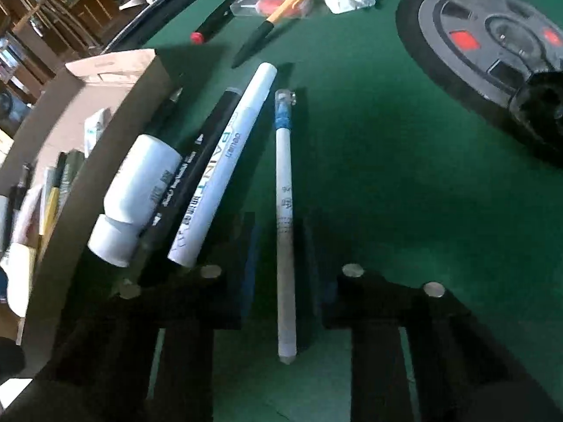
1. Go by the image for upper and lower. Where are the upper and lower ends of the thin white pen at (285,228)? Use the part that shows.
(282,89) and (287,364)
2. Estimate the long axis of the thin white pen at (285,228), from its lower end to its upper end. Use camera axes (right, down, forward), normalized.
(-0.01, -0.95, 0.32)
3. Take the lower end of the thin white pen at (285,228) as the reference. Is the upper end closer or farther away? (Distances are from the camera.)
Farther away
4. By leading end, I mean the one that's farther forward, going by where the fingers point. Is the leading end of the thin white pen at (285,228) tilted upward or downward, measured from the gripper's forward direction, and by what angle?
Up by 43 deg
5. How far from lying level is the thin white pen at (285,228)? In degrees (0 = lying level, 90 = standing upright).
0 deg
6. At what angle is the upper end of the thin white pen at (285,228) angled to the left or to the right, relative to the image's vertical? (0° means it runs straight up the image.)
Left by 1 deg
